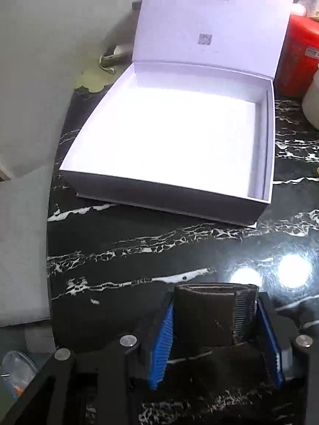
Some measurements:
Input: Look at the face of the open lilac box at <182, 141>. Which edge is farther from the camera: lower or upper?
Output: Upper
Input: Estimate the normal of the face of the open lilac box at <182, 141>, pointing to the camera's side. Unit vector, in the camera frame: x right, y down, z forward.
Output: [-0.12, -0.40, -0.91]
